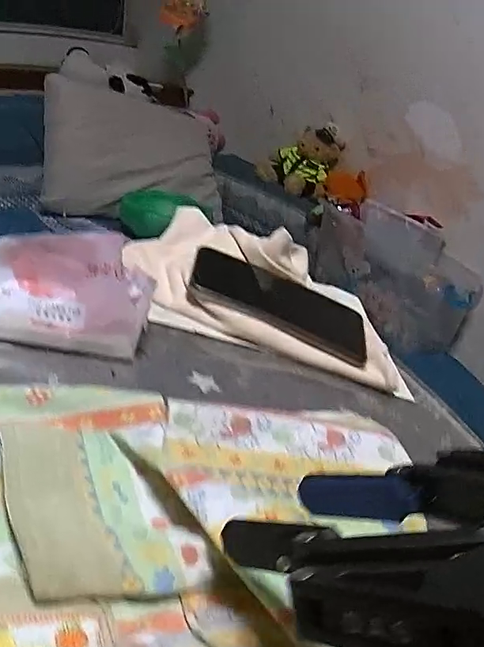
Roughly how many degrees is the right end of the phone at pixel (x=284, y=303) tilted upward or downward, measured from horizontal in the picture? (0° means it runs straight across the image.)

Downward by 25°.

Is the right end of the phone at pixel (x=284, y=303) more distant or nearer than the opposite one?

More distant.

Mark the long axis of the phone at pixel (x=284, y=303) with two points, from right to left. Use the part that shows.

(x=372, y=347) and (x=193, y=265)

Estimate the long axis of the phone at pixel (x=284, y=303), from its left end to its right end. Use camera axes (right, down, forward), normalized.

x=0.93, y=0.36, z=0.09

